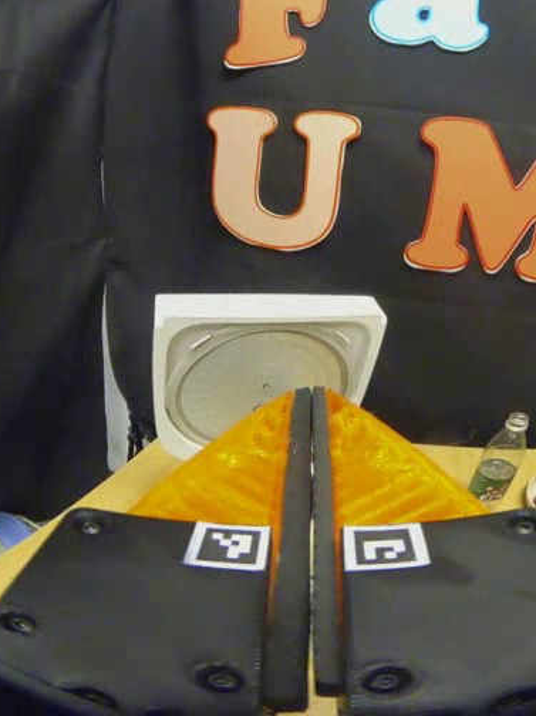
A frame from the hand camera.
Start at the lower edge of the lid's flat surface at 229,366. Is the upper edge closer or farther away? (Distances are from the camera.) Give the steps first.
Normal (right, down, forward): x=0.32, y=0.59, z=-0.74
Result: closer
